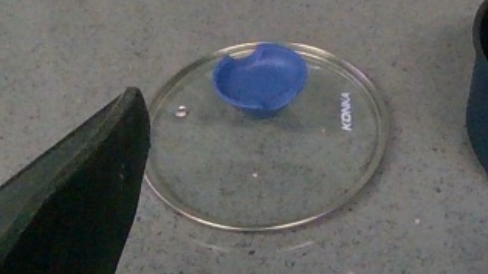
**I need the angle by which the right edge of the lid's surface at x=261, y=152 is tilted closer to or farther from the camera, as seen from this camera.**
Closer by 5 deg.

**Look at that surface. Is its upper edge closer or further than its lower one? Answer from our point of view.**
Further.

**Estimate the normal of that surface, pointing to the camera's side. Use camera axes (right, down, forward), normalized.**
[-0.07, -0.69, -0.72]

